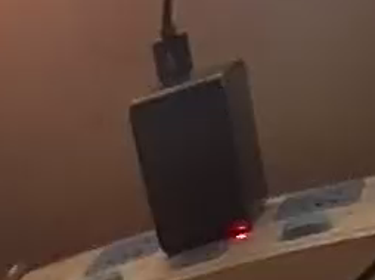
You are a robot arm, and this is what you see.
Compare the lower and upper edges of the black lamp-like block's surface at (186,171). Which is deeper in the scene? The lower edge.
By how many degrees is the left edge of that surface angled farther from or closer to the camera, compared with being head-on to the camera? Farther from the camera by 8°.
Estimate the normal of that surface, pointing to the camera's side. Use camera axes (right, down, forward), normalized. [-0.14, 0.23, -0.96]
